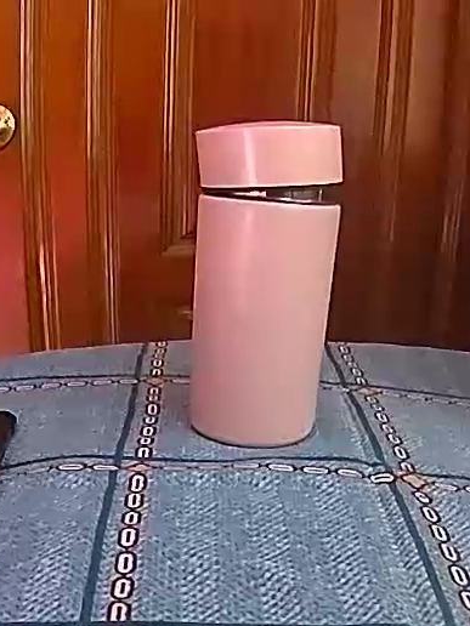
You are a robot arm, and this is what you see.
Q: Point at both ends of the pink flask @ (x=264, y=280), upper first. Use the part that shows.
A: (x=281, y=119) and (x=247, y=445)
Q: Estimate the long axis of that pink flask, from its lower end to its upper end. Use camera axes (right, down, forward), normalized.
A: [0.08, -0.97, -0.25]
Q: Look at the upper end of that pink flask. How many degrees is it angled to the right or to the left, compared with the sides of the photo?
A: 6 degrees right
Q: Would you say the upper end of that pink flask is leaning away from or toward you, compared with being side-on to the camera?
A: toward
